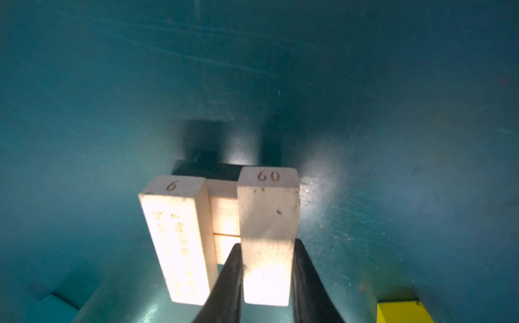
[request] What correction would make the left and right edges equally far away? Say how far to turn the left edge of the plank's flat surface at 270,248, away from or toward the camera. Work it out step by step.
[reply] Normal (right, down, forward): (-0.07, 0.47, -0.88)
Result: turn it toward the camera by 2°
